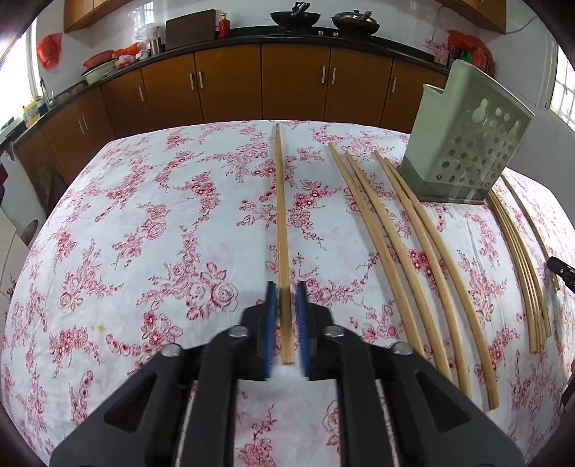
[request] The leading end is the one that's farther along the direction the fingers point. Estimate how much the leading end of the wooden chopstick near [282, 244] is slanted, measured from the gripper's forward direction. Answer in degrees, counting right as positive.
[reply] -3
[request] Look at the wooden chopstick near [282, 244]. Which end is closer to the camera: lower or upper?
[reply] lower
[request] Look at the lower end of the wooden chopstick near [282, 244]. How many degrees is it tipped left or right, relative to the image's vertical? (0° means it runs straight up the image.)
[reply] 2 degrees right
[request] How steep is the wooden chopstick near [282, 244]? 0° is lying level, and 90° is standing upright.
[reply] 1 degree
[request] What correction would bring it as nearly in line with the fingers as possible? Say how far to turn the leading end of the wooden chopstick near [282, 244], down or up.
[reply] turn it 36 degrees down
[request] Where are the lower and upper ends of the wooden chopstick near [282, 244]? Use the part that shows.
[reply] [288, 364] and [277, 123]
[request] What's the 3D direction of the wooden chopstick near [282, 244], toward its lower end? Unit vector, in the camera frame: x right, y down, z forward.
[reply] (0.05, 0.78, -0.63)
